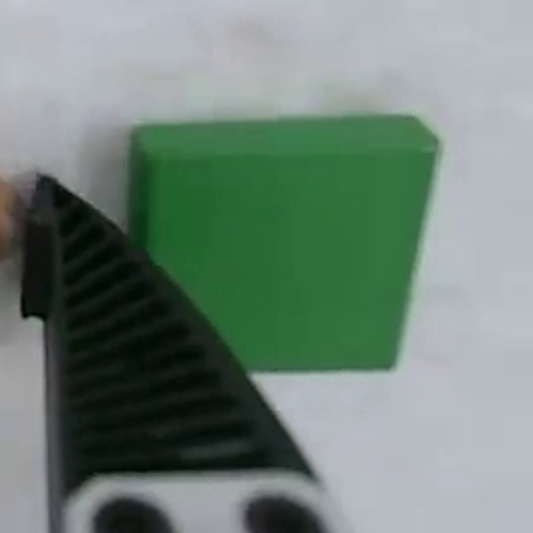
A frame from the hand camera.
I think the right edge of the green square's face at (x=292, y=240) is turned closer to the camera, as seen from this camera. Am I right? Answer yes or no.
no
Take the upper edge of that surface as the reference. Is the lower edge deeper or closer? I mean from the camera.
deeper
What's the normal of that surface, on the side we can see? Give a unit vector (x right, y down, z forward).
x=0.27, y=0.60, z=-0.76
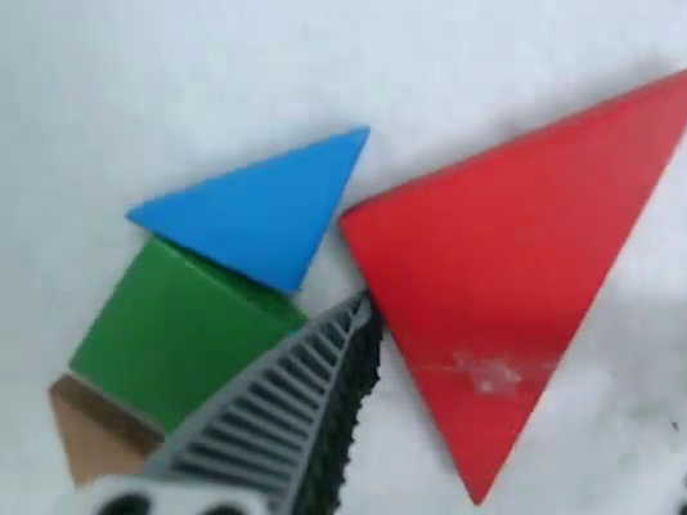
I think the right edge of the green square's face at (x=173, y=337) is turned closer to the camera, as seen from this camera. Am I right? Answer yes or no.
yes
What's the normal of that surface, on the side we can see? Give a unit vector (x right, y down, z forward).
x=-0.17, y=0.32, z=-0.93
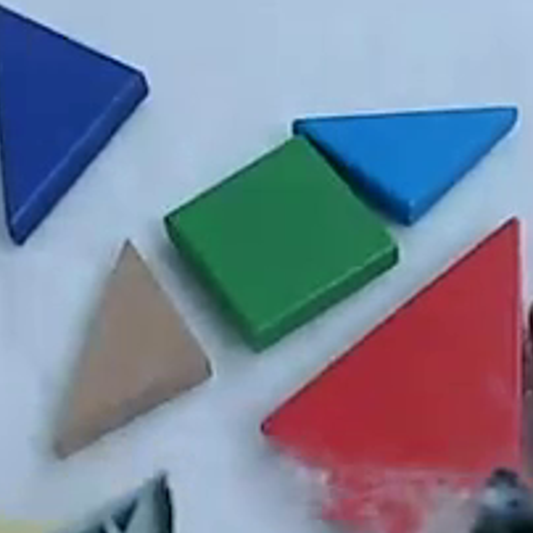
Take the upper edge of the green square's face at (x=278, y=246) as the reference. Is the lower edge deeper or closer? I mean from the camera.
closer
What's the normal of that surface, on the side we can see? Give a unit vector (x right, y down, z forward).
x=-0.14, y=-0.44, z=-0.89
